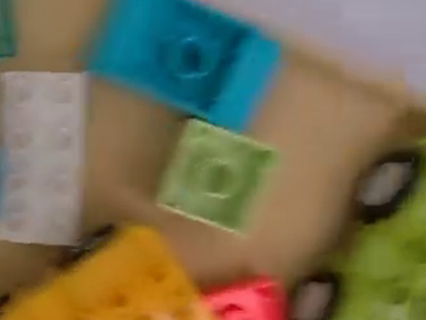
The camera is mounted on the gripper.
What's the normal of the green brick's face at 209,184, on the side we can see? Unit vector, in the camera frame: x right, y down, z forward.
(0.18, 0.09, -0.98)
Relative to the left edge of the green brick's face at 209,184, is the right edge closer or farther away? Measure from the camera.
farther away
